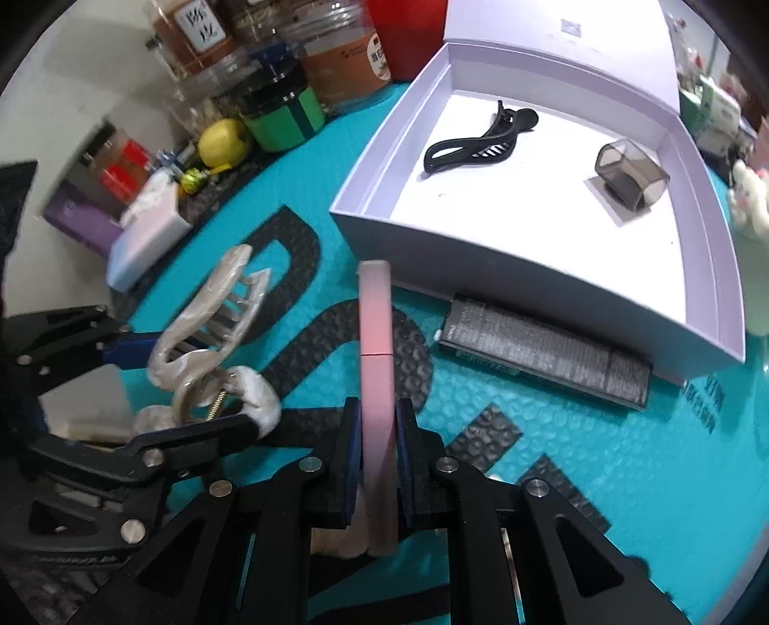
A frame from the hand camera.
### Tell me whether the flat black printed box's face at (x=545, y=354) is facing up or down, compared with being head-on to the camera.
Up.

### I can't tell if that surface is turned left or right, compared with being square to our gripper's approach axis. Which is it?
Left.

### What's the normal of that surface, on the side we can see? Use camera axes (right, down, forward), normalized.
[-0.20, -0.32, -0.92]

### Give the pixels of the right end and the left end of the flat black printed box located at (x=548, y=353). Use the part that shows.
(x=650, y=388) and (x=442, y=319)

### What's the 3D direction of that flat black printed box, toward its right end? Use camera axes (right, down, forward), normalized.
[0.92, 0.27, -0.29]

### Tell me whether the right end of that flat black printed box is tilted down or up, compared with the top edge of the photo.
Down.

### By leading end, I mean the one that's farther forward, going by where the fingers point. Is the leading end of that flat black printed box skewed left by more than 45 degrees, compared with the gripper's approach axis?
Yes.

